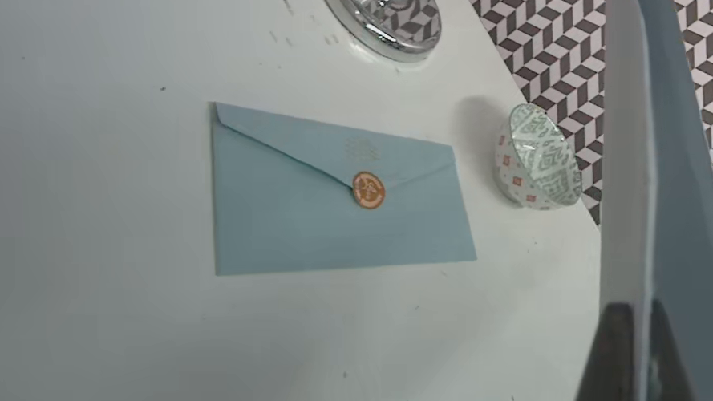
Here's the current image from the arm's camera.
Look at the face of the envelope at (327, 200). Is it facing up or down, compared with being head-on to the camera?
Up

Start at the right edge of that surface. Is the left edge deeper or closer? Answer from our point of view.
Closer

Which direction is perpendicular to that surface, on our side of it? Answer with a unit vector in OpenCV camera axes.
x=0.58, y=-0.42, z=-0.70

